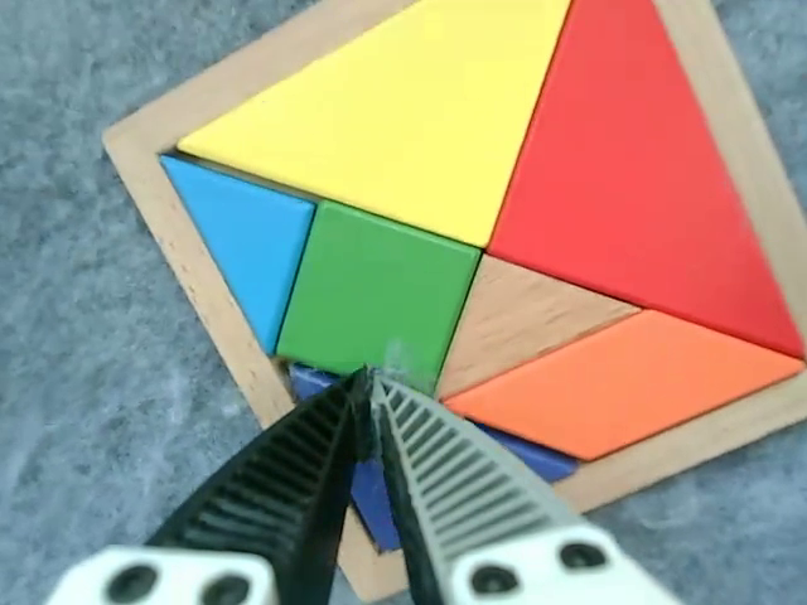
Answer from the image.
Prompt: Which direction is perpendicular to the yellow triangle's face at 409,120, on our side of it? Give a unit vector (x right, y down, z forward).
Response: (-0.08, 0.11, -0.99)

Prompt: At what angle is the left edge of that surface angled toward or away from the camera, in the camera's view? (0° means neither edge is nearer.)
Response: Away from the camera by 4°

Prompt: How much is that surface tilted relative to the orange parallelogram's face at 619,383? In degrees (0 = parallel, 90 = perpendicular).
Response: 3°

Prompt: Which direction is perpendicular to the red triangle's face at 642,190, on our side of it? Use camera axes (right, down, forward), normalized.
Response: (-0.06, 0.11, -0.99)

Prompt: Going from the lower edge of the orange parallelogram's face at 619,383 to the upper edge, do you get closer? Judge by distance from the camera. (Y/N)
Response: Y

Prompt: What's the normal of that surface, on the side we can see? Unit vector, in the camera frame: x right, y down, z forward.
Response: (-0.05, 0.16, -0.99)

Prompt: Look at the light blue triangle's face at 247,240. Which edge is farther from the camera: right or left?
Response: The left edge

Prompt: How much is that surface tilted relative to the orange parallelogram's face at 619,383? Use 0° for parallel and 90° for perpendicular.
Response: 3°

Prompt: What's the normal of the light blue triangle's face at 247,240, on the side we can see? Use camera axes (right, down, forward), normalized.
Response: (-0.11, 0.14, -0.98)

